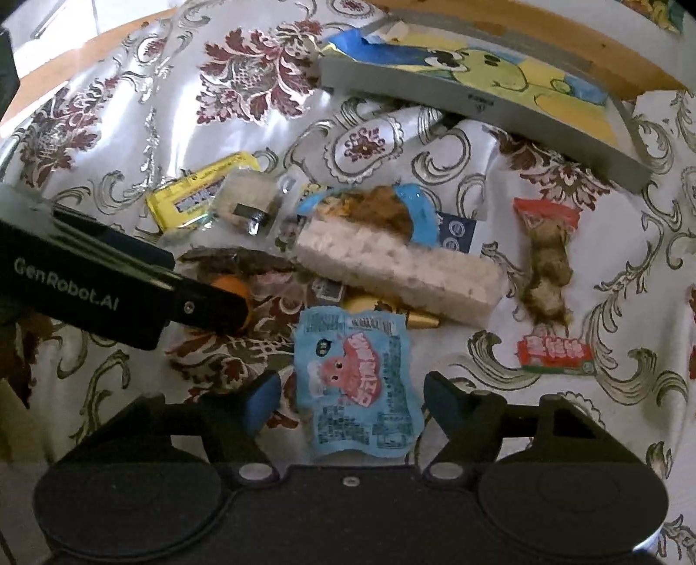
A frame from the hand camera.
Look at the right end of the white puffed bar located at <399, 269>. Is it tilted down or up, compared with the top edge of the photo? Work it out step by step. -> Ends: right <500, 303>; left <296, 238>
Result: Down
